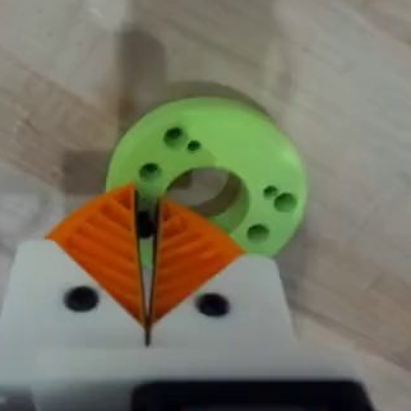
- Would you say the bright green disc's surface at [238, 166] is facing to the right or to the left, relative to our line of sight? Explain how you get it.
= Normal (right, down, forward): [0.12, 0.48, -0.87]
Result: Right
